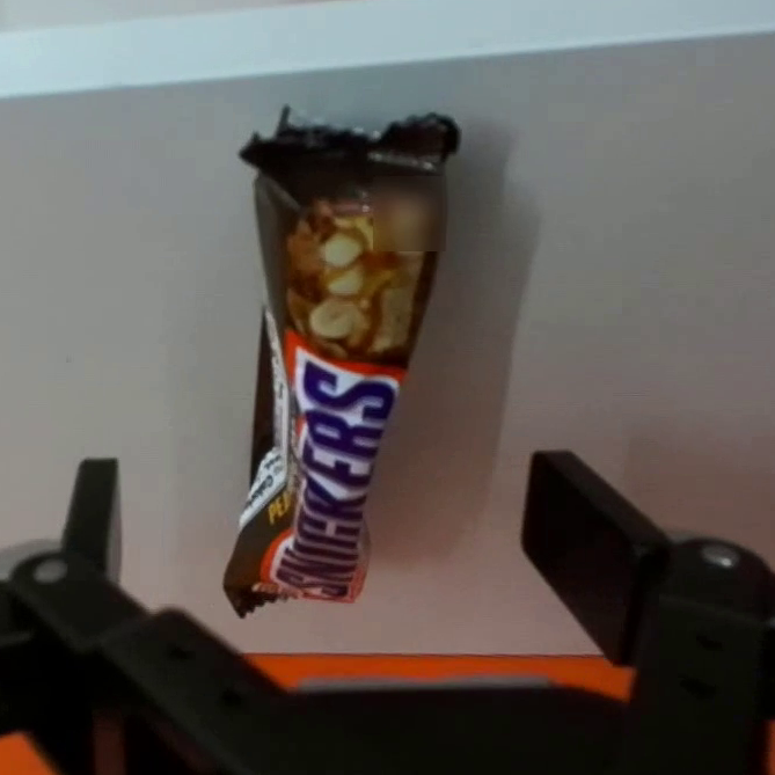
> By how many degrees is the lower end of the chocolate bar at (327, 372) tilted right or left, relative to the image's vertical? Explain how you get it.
Ends: lower (283, 623); upper (374, 108)
Result: 10° left
